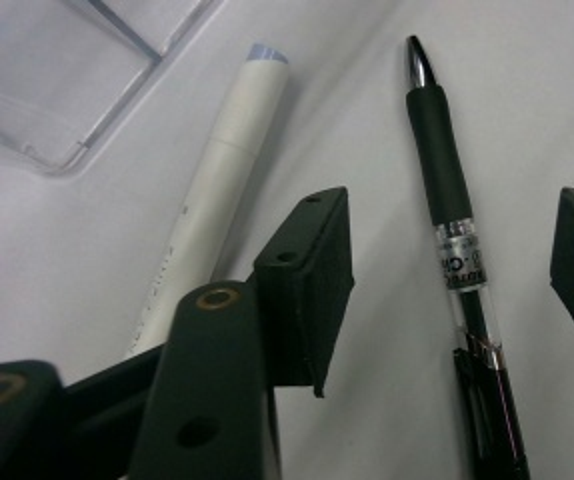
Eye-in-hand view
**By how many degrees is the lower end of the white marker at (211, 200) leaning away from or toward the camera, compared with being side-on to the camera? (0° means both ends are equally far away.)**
Away by 2 degrees.

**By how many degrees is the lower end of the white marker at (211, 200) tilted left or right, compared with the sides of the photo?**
Left by 23 degrees.

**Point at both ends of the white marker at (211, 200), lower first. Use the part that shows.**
(145, 358) and (274, 50)

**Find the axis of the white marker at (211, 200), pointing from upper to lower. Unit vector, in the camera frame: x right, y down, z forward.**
(-0.36, 0.93, 0.05)

